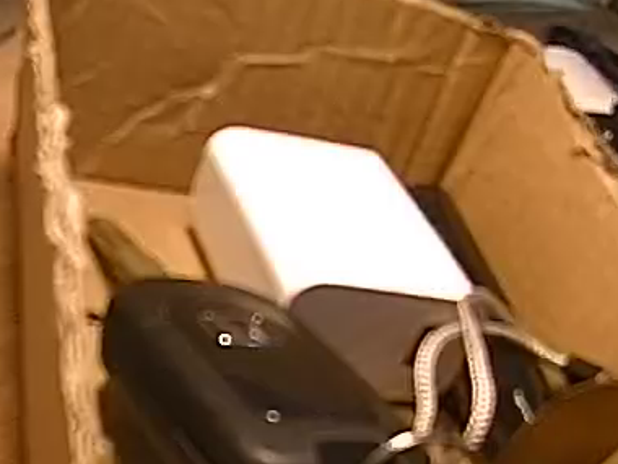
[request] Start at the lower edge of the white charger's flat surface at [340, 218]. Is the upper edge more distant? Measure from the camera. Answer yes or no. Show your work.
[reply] Normal (right, down, forward): [0.32, -0.80, -0.50]
Result: yes
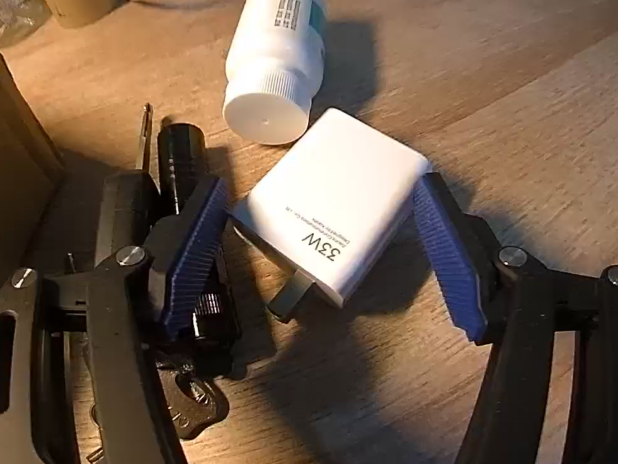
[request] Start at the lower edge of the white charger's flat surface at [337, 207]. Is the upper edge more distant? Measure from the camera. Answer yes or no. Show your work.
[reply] Normal (right, down, forward): [-0.04, -0.33, -0.94]
Result: yes
